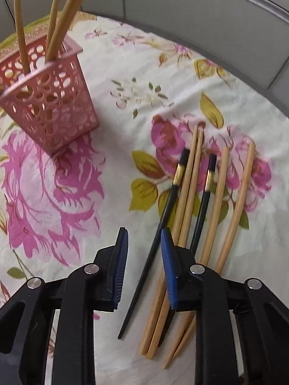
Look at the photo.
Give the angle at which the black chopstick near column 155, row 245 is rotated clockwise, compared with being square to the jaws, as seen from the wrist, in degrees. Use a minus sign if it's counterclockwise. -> 22
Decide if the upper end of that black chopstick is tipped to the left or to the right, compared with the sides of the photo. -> To the right.
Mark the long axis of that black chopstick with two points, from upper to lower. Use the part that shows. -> column 187, row 148 and column 118, row 338
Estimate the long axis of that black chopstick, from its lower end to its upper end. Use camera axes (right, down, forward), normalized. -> (0.34, -0.91, 0.23)
